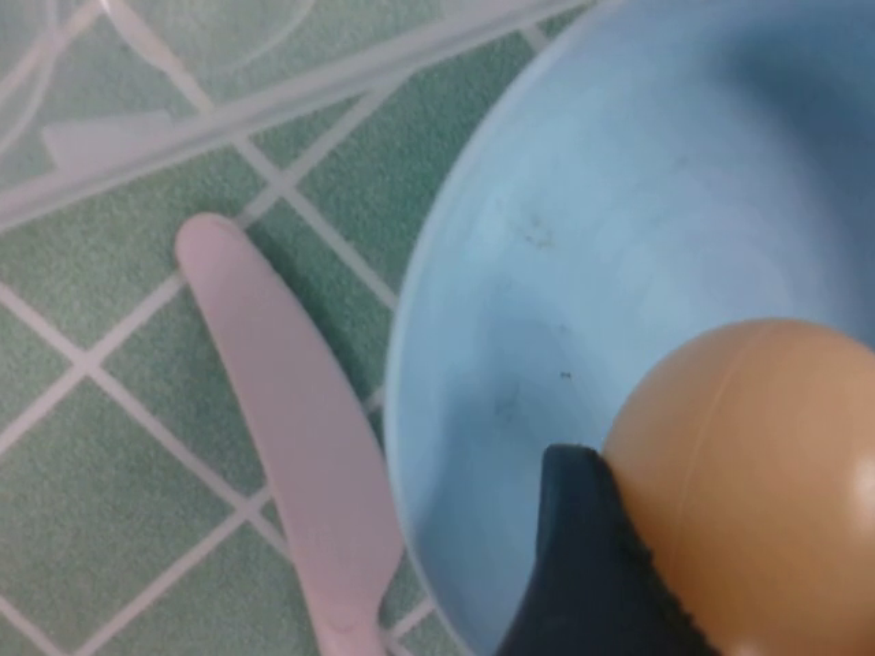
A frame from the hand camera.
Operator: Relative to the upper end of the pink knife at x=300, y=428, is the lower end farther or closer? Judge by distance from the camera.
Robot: farther
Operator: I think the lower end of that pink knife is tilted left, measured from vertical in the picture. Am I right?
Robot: no
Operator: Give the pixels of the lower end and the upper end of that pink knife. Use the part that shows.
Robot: x=390, y=651 and x=210, y=211
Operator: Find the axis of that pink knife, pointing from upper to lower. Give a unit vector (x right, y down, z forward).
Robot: (0.32, 0.92, 0.22)
